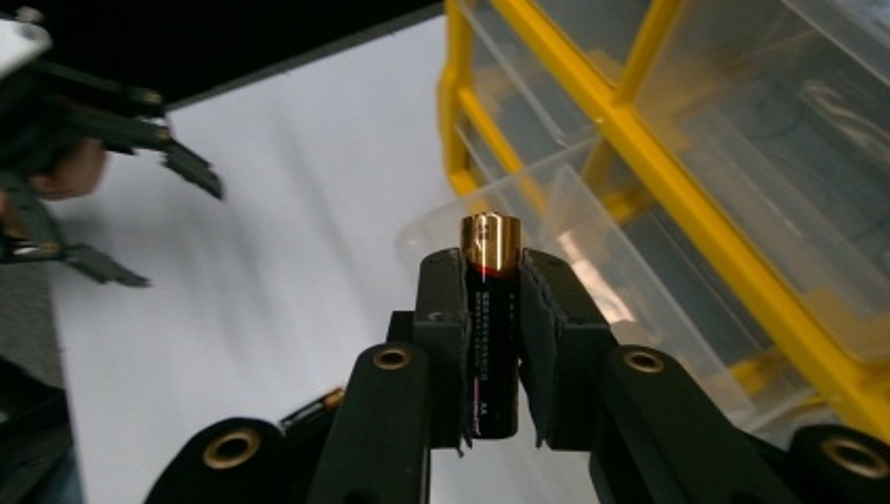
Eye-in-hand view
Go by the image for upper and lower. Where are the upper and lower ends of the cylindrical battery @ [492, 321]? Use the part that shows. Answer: [491, 212] and [493, 438]
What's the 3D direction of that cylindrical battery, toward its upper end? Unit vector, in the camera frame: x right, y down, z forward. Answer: (0.01, -0.98, 0.18)
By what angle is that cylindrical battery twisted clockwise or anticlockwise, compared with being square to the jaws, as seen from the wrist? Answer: 0°
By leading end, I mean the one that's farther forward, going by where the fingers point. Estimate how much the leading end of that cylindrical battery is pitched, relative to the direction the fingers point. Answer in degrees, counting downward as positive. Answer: -62
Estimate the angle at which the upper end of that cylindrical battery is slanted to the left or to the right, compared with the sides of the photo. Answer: left by 1°
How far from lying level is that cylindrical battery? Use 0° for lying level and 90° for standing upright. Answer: 15°
